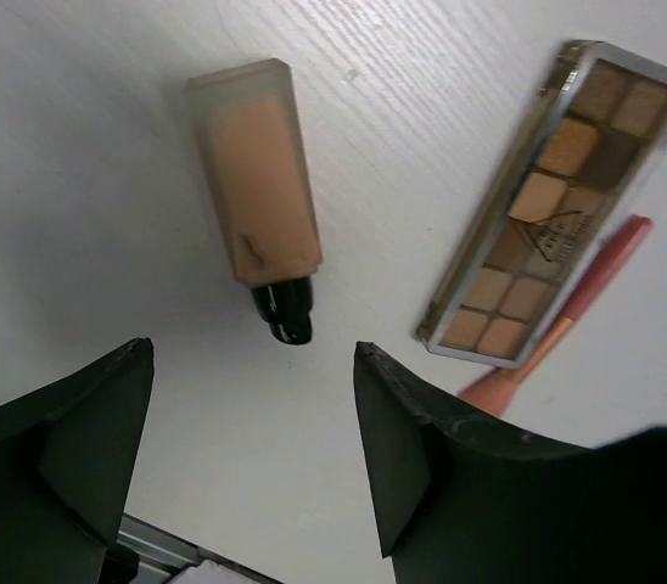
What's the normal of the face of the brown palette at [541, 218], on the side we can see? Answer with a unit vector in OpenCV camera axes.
(0.21, 0.49, -0.85)
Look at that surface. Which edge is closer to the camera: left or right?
left
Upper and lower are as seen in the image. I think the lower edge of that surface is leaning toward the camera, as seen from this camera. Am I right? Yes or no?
no
